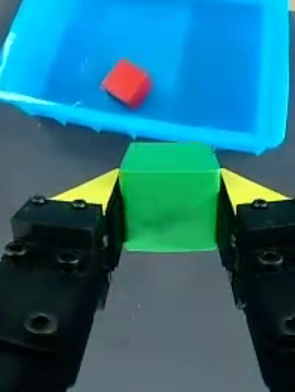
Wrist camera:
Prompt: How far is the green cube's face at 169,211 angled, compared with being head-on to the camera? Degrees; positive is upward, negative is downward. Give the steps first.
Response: Normal (right, down, forward): (-0.06, 0.41, -0.91)
Result: -27

